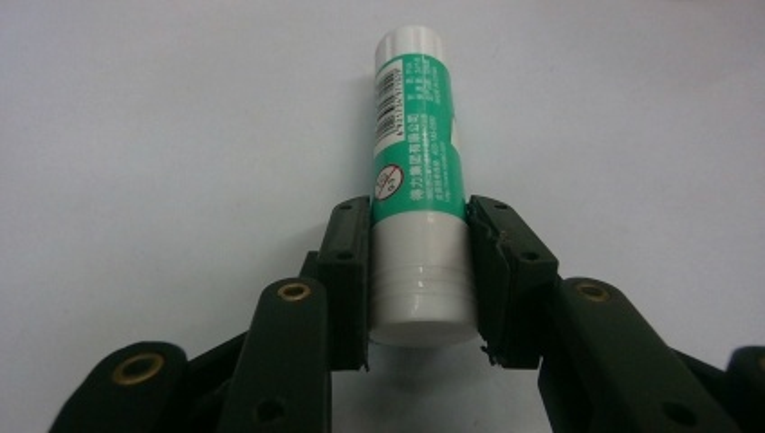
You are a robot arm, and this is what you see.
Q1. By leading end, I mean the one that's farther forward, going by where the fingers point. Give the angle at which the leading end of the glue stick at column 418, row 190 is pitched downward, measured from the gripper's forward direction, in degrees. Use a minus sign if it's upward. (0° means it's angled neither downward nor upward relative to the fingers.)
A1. -45

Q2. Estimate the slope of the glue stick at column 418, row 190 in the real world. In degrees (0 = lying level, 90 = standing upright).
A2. 1 degree

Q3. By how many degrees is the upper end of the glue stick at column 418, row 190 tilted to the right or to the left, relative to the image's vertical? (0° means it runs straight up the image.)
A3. 1 degree left

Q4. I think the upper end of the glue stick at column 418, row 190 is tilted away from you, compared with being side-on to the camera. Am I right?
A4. yes

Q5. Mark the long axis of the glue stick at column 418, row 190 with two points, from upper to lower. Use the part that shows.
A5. column 414, row 26 and column 422, row 345

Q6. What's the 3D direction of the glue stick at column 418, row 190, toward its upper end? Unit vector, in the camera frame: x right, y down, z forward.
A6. x=0.02, y=-0.89, z=0.46

